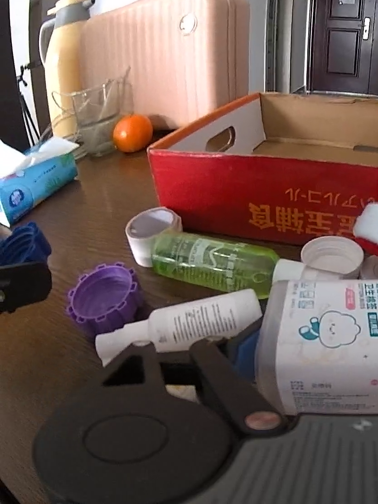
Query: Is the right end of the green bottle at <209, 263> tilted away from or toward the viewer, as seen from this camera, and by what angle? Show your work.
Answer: Ends: right <276, 276>; left <144, 248>
Axis, left to right (right, down, forward): (0.81, 0.16, -0.56)
Result: 31 degrees toward the viewer
